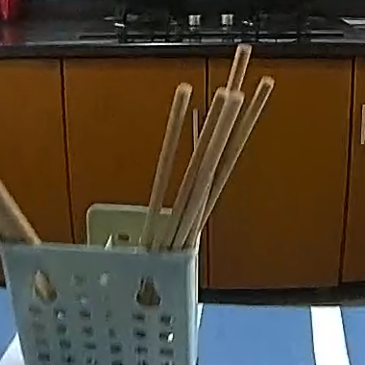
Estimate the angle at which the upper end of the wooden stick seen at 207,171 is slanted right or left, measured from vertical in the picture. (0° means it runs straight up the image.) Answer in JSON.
{"direction": "right", "degrees": 20}
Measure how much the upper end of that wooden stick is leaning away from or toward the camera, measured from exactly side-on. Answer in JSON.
{"direction": "toward", "degrees": 38}
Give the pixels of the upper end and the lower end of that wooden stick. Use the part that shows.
236,90 and 178,251
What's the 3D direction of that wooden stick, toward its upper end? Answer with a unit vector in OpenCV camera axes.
[0.24, -0.73, -0.63]
